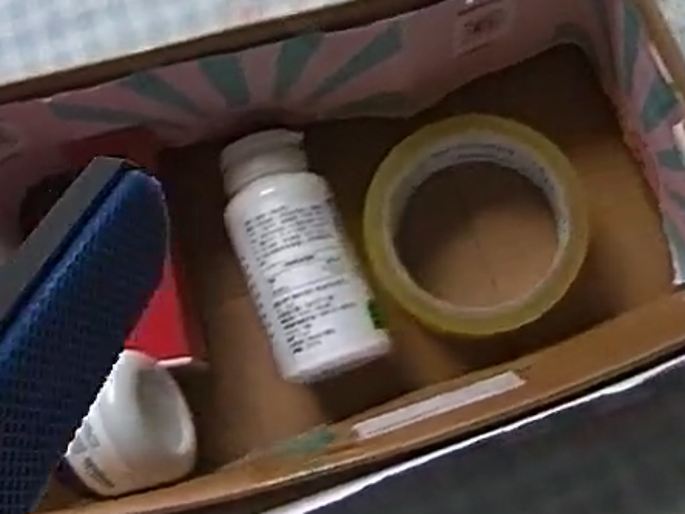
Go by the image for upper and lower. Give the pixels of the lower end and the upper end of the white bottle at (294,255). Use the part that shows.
(341,376) and (253,133)
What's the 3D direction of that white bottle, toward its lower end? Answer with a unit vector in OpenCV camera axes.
(0.33, 0.90, -0.27)
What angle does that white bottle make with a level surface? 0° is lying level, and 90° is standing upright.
5°
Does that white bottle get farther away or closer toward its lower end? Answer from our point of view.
closer
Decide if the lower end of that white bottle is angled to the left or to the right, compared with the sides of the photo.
right
